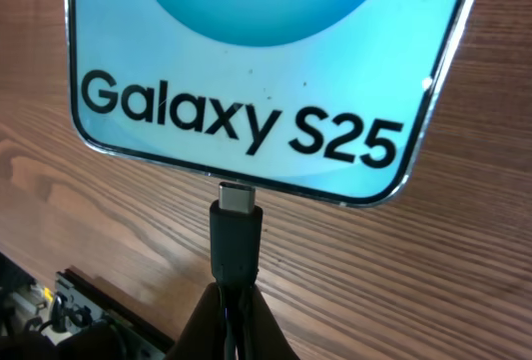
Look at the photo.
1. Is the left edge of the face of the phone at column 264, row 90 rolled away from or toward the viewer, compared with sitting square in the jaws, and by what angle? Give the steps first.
Normal (right, down, forward): [-0.11, 0.28, -0.95]
Line between the fingertips: [1.00, 0.01, 0.09]
Result: Away from the viewer by 12 deg.
